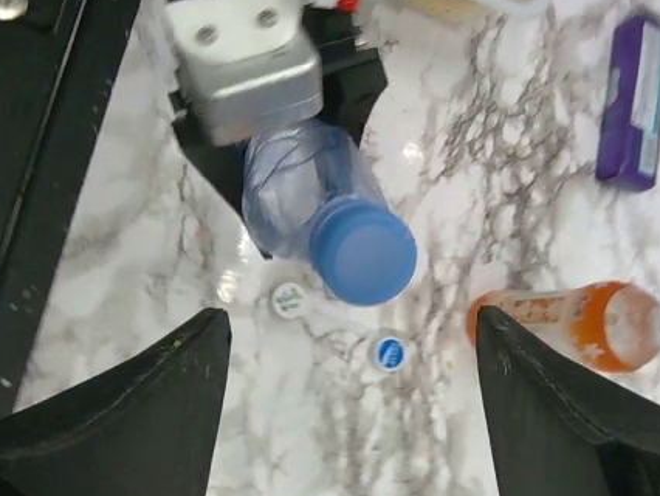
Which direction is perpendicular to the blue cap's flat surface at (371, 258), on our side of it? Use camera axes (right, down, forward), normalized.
(0.26, 0.29, -0.92)

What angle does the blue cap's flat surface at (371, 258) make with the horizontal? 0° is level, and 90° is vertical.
24°

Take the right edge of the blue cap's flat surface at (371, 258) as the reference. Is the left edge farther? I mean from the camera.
no

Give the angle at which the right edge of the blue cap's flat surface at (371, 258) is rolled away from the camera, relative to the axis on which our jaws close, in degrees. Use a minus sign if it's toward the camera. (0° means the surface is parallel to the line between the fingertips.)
19

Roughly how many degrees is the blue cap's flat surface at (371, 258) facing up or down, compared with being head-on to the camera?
19° down

